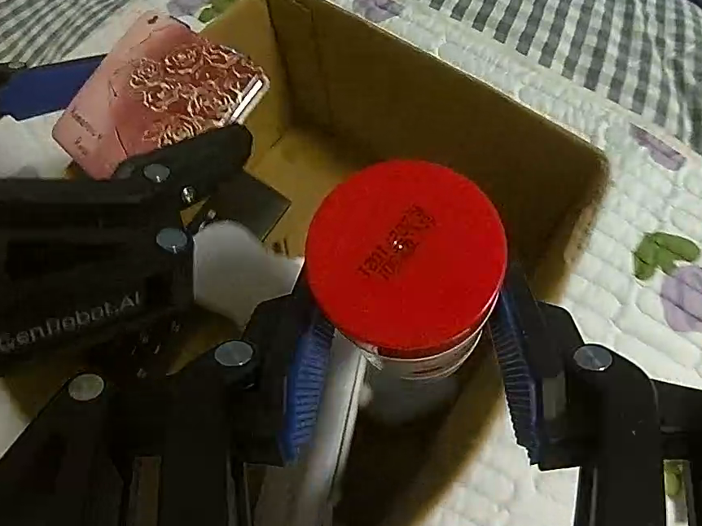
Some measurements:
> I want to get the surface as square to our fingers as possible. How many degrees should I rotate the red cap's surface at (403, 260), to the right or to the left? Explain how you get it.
Normal (right, down, forward): x=-0.19, y=-0.23, z=-0.95
Fingers: x=0.11, y=-0.50, z=0.86
Result: turn it 7 deg right
